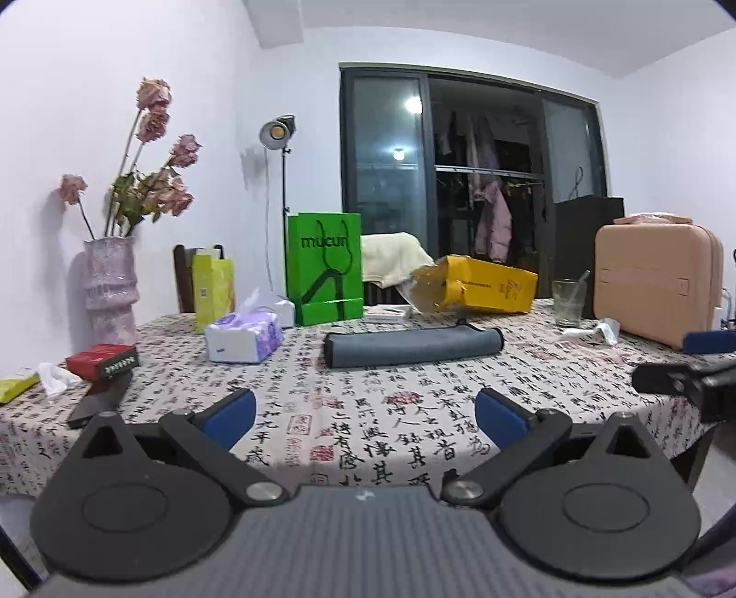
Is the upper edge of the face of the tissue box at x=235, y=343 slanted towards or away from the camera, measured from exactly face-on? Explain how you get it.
Normal (right, down, forward): [-0.04, 0.12, -0.99]
Result: Towards the camera.

